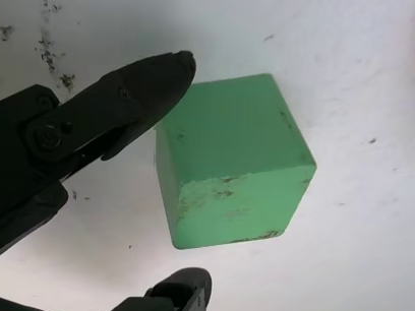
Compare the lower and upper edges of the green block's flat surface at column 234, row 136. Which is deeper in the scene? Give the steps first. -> Normal (right, down, forward): (0.10, -0.66, -0.74)
Result: upper
